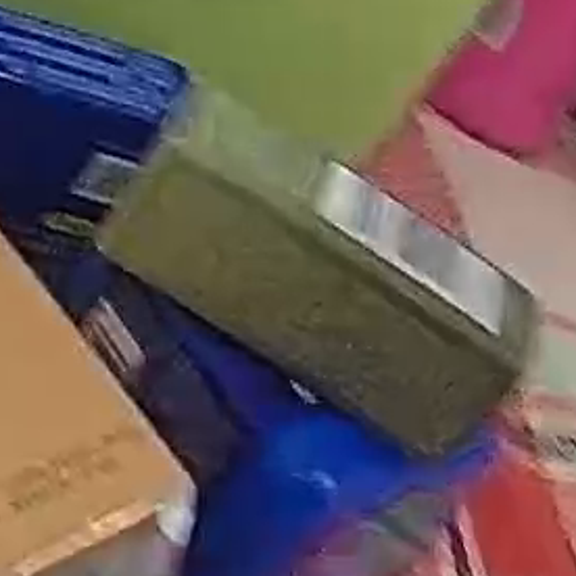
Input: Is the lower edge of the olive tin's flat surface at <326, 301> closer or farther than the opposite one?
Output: Farther
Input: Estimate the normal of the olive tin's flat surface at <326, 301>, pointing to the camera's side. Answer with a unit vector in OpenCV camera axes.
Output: (-0.11, 0.40, -0.91)
